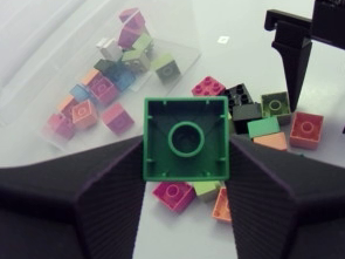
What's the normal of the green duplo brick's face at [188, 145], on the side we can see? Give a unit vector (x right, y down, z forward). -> x=0.01, y=-0.05, z=-1.00
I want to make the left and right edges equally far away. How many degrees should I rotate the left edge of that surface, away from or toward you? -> turn it 4 deg away from me
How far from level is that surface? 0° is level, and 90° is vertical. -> 34 deg
